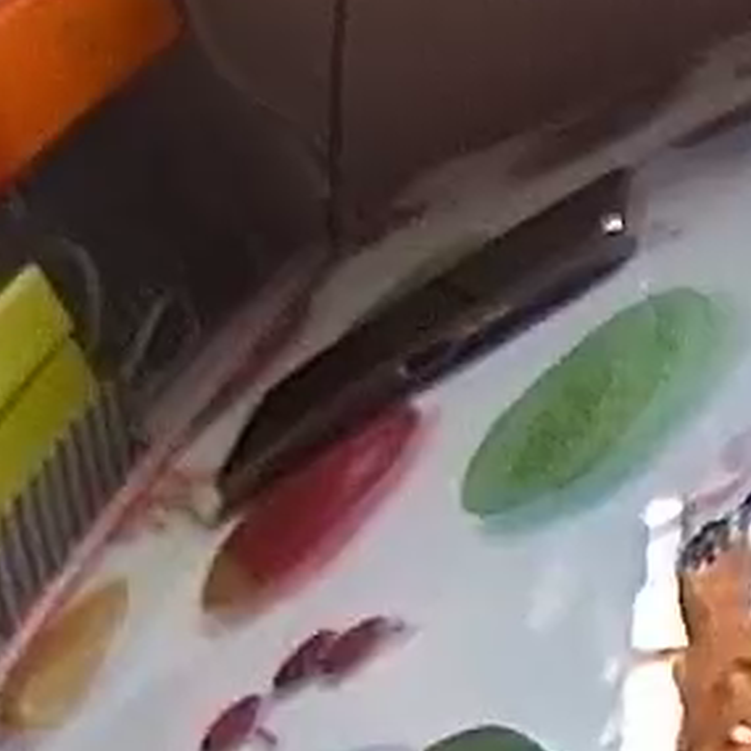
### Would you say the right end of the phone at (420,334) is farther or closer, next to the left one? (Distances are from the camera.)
Closer.

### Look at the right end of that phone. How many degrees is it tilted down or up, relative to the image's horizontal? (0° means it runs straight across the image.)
Up by 33°.

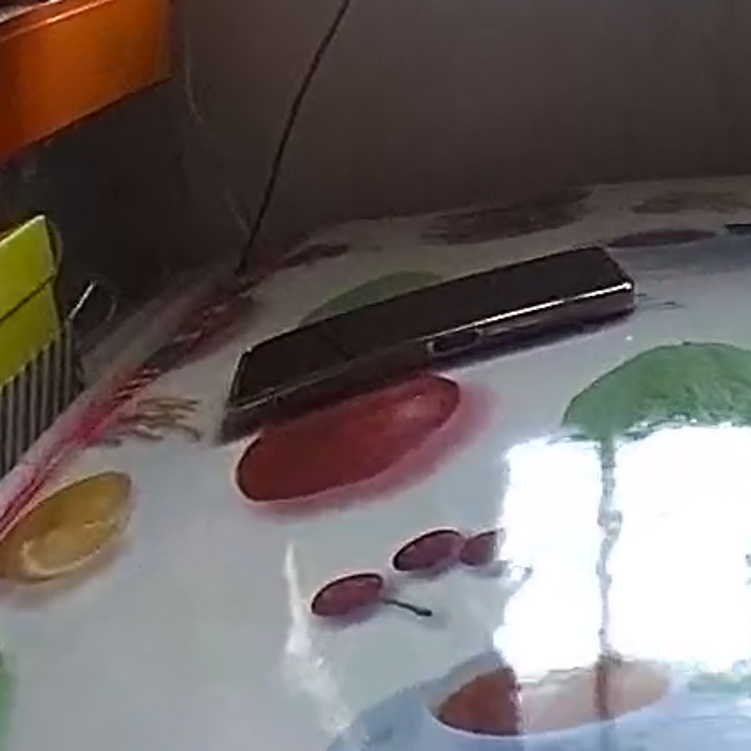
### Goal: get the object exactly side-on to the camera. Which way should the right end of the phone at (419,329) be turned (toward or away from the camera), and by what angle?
0°.

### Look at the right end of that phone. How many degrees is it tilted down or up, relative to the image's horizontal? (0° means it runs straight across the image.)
Up by 17°.

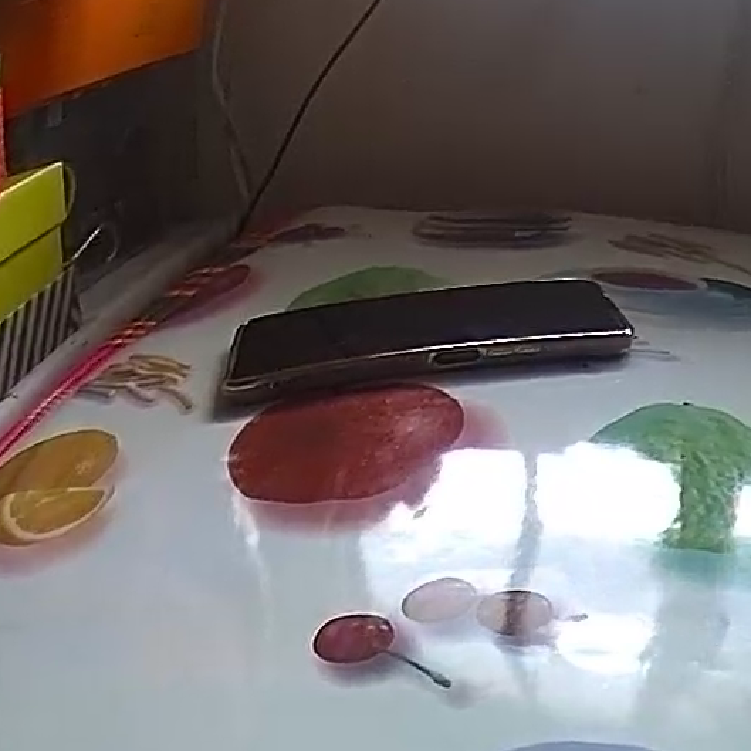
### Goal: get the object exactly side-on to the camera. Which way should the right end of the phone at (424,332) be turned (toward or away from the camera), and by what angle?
Turn it toward the camera by 5°.

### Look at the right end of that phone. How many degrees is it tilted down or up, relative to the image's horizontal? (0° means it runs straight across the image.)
Up by 8°.

